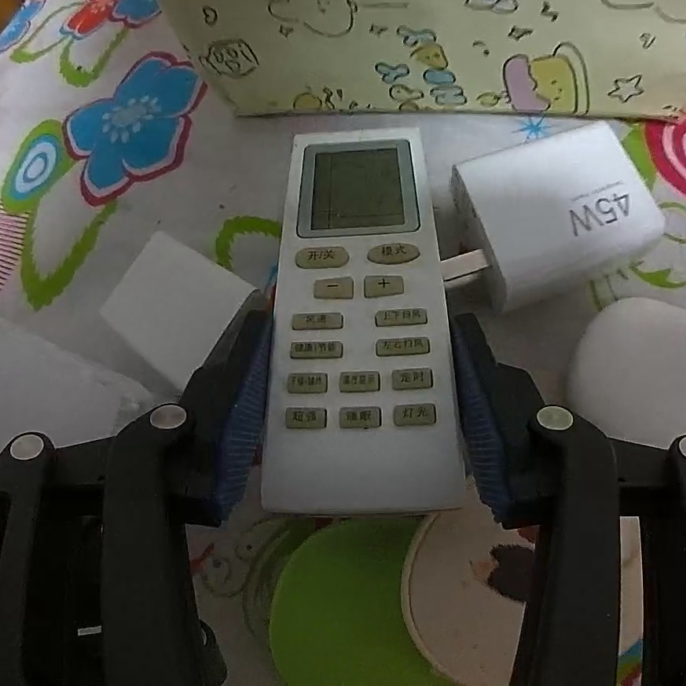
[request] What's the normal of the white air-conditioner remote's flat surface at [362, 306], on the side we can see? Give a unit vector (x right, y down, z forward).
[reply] [-0.12, -0.45, -0.89]
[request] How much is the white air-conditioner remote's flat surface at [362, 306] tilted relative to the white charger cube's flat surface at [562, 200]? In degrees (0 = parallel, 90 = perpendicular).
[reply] 13°
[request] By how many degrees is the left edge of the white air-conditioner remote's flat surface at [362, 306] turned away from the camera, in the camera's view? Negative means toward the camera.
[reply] 6
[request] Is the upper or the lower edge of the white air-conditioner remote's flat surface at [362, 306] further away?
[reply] Upper
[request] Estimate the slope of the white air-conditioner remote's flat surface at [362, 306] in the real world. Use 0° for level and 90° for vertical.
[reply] 13°
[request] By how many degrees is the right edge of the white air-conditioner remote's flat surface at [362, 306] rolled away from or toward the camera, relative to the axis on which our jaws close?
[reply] 5° toward
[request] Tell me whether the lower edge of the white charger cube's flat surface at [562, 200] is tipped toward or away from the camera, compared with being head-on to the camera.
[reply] Toward
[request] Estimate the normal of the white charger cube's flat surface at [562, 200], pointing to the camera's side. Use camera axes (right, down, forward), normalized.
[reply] [-0.19, -0.23, -0.95]
